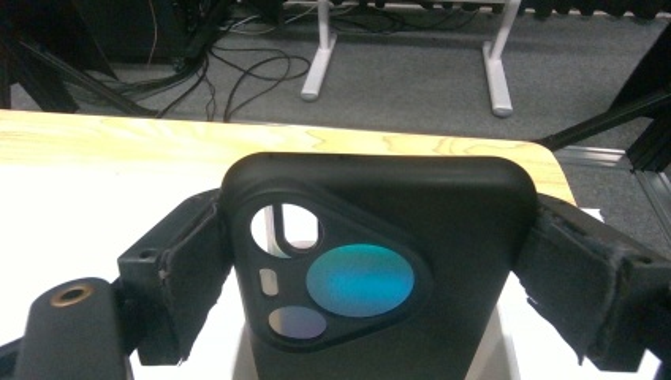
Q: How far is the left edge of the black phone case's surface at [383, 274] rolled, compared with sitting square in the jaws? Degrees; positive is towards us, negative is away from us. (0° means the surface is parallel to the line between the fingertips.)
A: -2
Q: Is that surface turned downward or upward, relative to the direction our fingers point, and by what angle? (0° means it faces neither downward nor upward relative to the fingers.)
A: 7 deg downward
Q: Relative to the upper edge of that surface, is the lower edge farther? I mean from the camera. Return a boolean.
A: true
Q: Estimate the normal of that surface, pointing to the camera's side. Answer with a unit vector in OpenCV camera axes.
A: x=-0.02, y=0.43, z=-0.90
